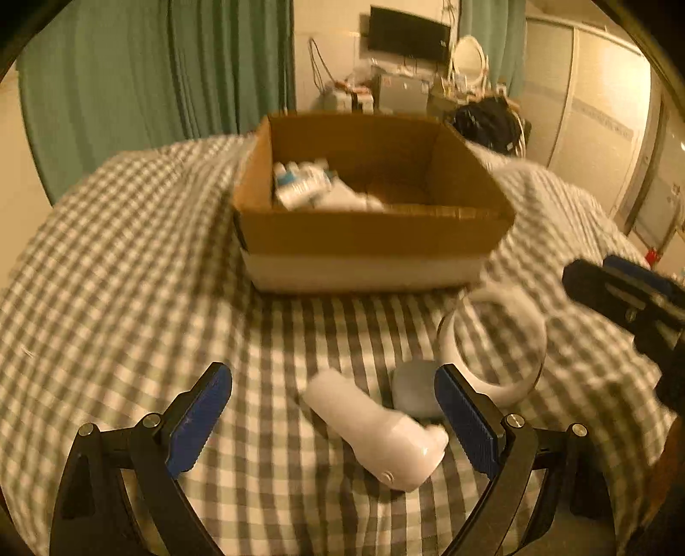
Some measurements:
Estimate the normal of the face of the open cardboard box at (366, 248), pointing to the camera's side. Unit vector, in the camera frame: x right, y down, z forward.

(0.09, 0.78, -0.61)

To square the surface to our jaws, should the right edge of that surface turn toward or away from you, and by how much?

turn it 4 deg toward me

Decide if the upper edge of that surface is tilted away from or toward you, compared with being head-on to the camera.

toward

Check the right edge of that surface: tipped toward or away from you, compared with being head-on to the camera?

away

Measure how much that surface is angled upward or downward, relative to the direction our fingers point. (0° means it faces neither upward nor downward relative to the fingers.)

39 deg down

